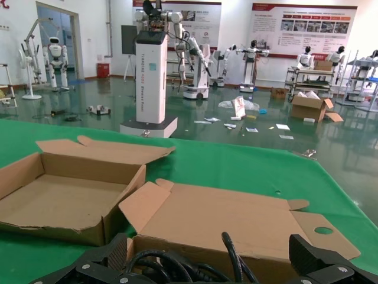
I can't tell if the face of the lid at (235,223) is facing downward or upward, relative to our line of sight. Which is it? up
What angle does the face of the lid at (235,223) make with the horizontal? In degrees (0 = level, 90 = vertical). 13 deg
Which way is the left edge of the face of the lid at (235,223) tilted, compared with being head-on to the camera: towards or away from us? towards
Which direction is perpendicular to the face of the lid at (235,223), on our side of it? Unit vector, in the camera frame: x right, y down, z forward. x=0.10, y=-0.99, z=-0.12
